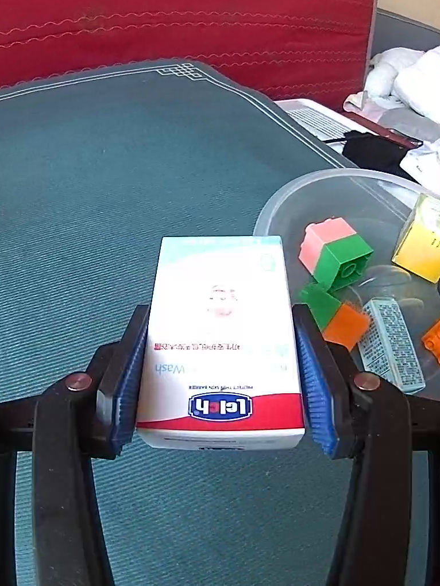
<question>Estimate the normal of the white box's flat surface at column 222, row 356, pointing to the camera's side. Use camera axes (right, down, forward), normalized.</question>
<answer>[-0.01, -0.55, -0.83]</answer>
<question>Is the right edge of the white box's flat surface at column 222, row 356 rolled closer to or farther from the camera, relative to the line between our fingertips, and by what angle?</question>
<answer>closer to the camera by 2°</answer>
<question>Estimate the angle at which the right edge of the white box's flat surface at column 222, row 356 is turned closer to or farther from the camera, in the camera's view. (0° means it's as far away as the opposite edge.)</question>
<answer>closer to the camera by 1°</answer>
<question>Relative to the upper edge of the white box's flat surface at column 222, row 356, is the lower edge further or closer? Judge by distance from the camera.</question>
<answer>closer</answer>
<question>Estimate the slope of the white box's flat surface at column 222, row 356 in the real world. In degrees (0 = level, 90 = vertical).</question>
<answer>8°</answer>
